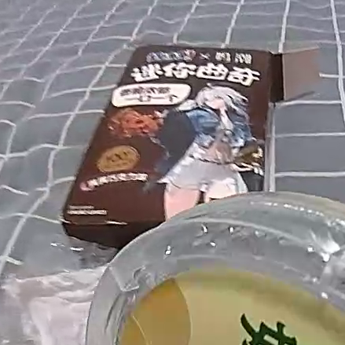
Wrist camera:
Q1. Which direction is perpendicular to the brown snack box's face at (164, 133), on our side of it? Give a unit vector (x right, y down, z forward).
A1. [-0.11, -0.73, -0.67]

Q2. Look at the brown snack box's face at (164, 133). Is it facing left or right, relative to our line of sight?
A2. left

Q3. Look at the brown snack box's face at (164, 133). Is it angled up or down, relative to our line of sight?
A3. up

